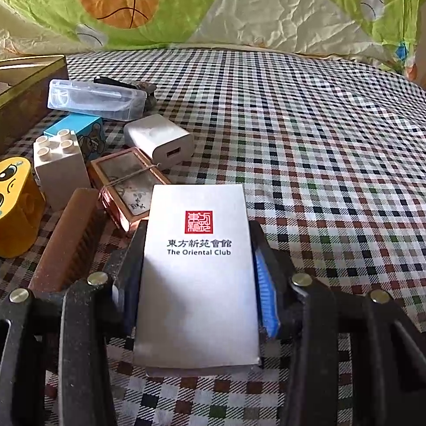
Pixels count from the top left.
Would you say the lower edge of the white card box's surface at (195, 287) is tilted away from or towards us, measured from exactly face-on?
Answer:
Towards.
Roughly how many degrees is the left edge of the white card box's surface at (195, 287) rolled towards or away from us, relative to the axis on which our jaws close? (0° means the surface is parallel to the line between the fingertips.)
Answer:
1 degree away.
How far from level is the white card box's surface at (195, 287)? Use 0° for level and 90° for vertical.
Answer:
8 degrees.
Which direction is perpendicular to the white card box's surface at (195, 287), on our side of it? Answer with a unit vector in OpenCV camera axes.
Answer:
(0.03, -0.56, -0.83)
